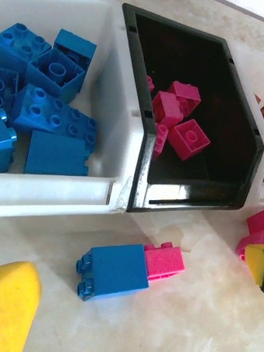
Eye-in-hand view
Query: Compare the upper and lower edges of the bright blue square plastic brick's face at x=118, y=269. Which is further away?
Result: upper
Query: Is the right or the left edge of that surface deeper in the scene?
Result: right
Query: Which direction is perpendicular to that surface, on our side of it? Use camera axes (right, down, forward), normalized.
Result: x=0.35, y=-0.44, z=-0.82
